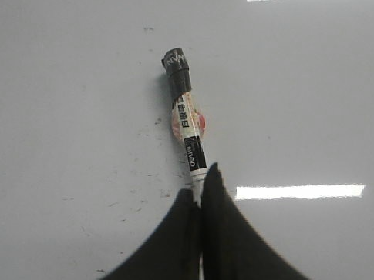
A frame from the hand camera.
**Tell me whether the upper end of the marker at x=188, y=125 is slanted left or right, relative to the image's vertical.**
Left

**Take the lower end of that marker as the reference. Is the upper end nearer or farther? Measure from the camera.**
Farther

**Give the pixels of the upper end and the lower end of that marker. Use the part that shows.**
x=172, y=48 and x=204, y=202

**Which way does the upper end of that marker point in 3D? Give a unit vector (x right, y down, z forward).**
x=-0.20, y=-0.97, z=0.14

